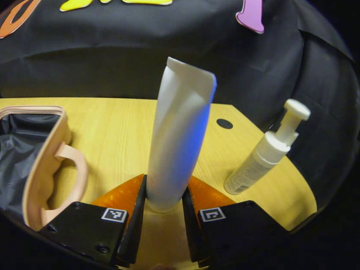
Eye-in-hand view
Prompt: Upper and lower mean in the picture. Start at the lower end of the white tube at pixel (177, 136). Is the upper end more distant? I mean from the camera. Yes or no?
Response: No

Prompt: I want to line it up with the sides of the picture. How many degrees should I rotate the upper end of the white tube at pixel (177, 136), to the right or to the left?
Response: Turn it 12° left

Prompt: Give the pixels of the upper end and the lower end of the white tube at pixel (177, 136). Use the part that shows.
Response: (191, 60) and (159, 212)

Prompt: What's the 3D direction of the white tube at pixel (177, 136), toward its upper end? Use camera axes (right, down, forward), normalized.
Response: (0.17, -0.88, -0.45)

